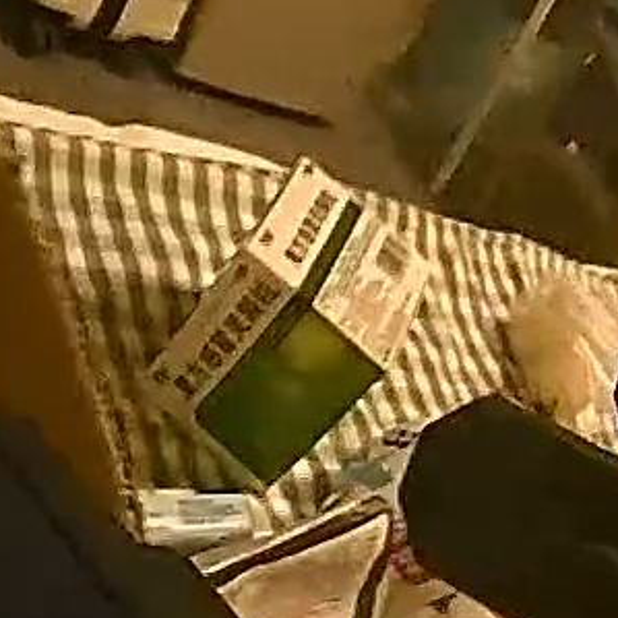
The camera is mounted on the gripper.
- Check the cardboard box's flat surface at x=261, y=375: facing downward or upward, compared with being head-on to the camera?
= Downward.
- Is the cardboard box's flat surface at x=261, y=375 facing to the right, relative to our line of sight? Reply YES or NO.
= NO
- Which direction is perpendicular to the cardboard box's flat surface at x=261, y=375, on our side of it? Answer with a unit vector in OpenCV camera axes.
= [-0.32, 0.50, -0.81]
